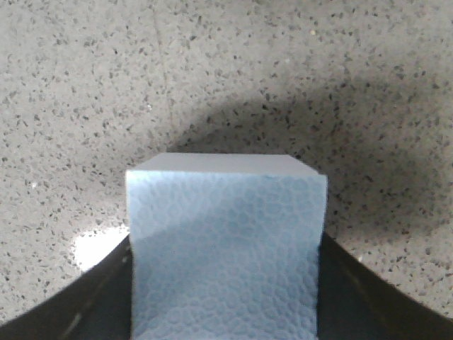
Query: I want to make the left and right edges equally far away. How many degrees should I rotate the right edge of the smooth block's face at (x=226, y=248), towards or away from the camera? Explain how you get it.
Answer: Normal (right, down, forward): (-0.01, 0.10, -1.00)
Result: Turn it 1° away from the camera.
